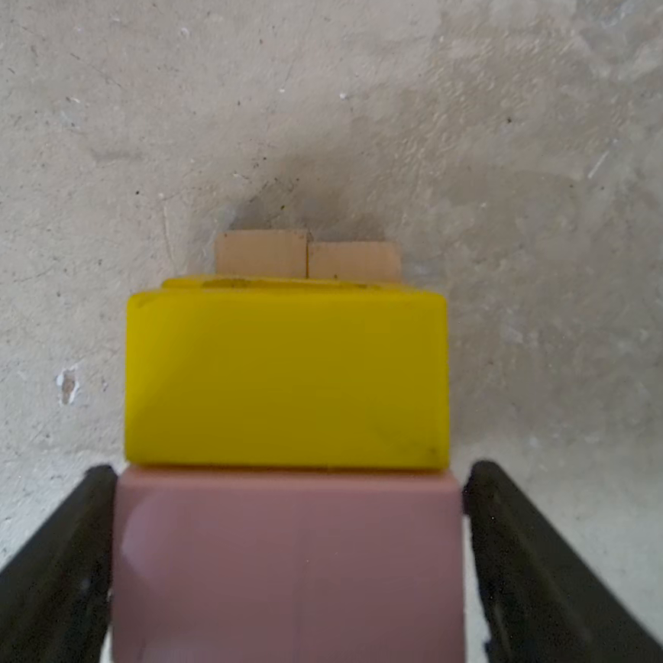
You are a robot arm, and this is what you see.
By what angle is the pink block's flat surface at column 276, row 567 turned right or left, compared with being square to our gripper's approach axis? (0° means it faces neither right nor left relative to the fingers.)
Left by 1 degree
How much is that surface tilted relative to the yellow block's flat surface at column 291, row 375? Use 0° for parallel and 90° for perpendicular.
4 degrees
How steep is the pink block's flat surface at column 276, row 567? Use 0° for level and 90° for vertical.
7 degrees
